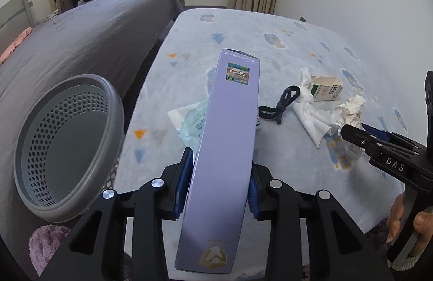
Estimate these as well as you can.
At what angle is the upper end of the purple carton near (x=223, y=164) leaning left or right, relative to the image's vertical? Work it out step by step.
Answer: Ends: upper (x=240, y=51); lower (x=201, y=274)
Result: 10 degrees right.
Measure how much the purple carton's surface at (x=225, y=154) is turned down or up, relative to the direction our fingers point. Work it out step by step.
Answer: Normal (right, down, forward): (0.17, -0.25, -0.95)
Fingers: (-0.01, -0.43, 0.90)
Result: 40 degrees up.
